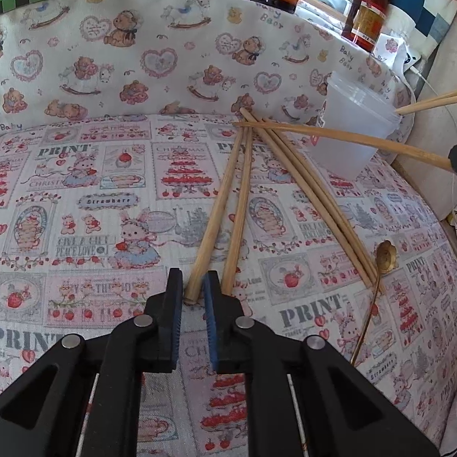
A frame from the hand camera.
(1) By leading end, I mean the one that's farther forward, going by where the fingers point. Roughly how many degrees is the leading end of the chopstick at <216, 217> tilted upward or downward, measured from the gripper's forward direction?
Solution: 35 degrees upward.
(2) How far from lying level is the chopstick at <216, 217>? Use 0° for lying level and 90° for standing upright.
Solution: 0 degrees.
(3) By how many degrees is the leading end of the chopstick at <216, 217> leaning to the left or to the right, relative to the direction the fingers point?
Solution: 21 degrees to the right.
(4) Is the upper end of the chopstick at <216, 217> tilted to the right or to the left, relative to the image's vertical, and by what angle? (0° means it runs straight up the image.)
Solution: 17 degrees to the right.
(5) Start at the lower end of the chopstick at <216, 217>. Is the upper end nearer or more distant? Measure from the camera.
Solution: More distant.
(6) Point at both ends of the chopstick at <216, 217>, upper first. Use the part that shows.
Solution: <241, 129> and <187, 304>
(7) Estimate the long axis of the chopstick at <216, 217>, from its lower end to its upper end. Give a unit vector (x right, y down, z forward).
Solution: x=0.20, y=-0.76, z=0.62
